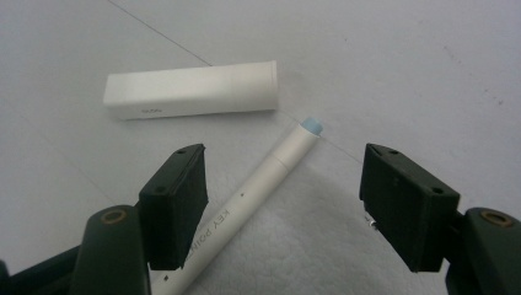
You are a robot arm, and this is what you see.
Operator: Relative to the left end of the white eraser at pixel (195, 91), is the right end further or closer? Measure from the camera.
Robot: Closer
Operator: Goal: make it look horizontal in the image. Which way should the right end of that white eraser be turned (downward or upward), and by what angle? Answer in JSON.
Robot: {"turn": "down", "degrees": 5}
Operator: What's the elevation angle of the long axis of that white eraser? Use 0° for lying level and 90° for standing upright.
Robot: 2 degrees
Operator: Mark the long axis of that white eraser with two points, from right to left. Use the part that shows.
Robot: (277, 84) and (103, 100)
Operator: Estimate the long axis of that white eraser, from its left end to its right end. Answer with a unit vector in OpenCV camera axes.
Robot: (0.99, -0.07, -0.07)
